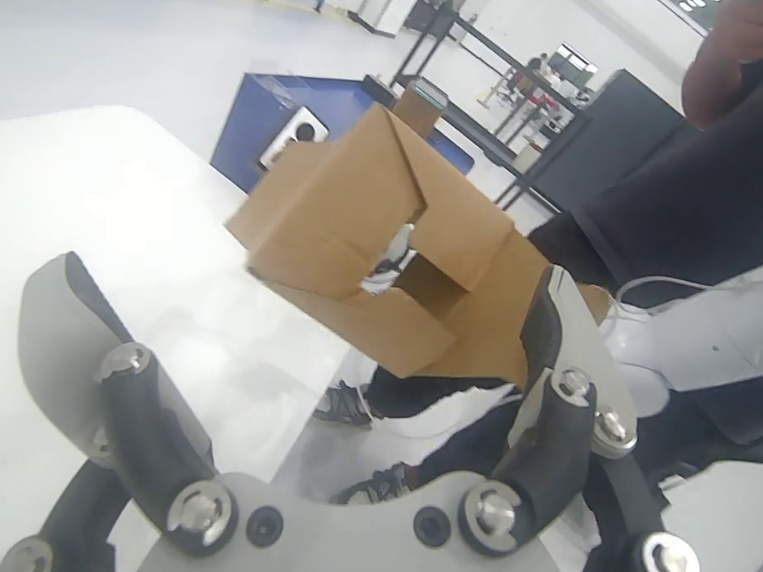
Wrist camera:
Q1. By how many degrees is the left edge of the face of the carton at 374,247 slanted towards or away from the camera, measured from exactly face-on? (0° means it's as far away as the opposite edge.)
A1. 19° towards

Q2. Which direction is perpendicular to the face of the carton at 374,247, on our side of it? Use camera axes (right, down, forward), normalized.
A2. x=0.35, y=0.19, z=-0.92

